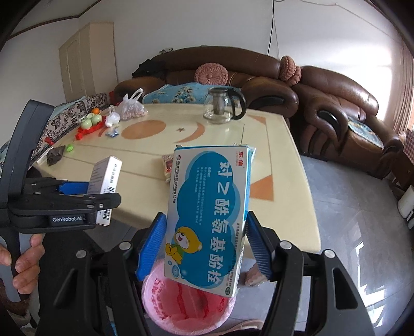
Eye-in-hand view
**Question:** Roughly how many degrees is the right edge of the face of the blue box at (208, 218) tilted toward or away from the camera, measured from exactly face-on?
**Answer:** toward the camera by 22°

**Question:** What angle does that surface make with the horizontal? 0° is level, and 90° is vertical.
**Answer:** 42°

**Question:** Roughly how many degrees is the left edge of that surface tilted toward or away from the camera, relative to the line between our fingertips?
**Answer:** away from the camera by 24°

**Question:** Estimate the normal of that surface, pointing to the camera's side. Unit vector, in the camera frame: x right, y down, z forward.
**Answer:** (-0.39, -0.23, -0.89)

